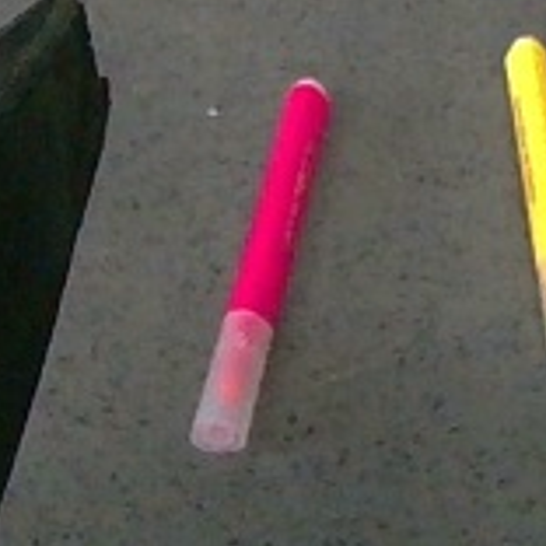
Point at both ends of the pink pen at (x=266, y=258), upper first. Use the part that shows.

(x=313, y=81) and (x=214, y=452)

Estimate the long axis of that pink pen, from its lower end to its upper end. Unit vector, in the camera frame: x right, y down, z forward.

(0.19, -0.79, 0.59)

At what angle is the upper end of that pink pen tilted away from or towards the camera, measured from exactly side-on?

37° away

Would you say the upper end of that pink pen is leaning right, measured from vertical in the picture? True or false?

true

